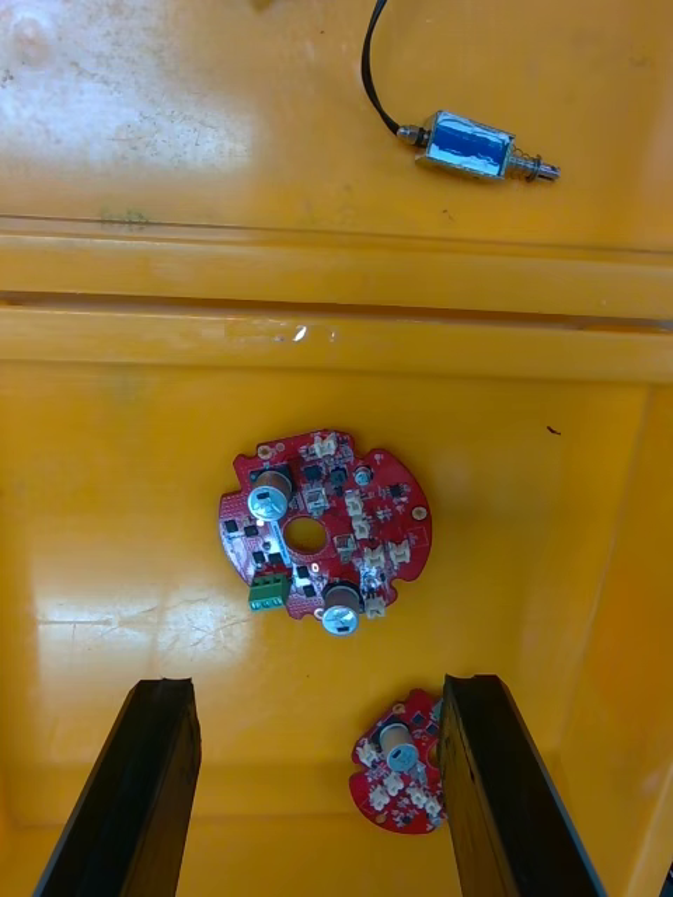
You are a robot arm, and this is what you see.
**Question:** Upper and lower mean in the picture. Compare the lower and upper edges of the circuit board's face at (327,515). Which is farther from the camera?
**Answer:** The lower edge.

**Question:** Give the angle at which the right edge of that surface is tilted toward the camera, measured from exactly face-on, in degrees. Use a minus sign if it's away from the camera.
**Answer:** 7

